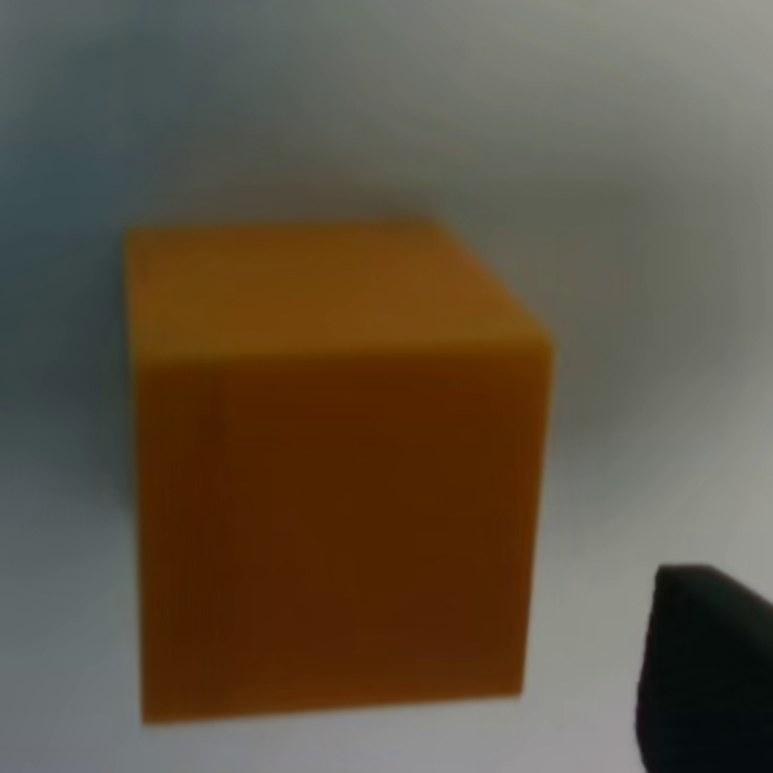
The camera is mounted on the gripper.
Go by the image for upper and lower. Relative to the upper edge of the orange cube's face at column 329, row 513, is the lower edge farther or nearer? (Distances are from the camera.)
farther

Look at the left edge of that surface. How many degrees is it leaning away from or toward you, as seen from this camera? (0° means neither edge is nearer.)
toward by 12°

